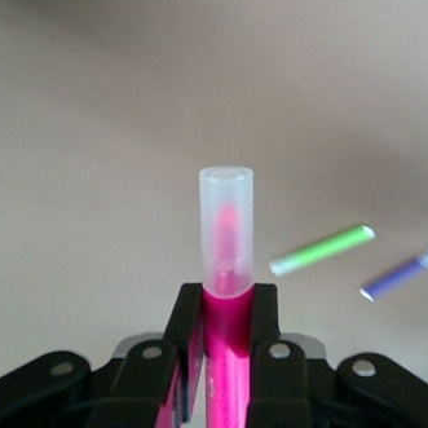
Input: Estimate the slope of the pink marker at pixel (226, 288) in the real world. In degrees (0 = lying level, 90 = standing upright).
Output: 39°.
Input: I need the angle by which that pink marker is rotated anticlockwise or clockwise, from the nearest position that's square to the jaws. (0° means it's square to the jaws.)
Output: Clockwise by 1°.
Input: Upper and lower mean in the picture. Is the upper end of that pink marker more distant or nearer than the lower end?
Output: Nearer.
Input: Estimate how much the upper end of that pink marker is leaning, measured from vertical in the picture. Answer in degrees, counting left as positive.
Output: 0
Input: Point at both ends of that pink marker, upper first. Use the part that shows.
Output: (226, 167) and (226, 427)
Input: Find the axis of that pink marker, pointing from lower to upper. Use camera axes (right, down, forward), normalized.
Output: [-0.01, -0.97, -0.25]
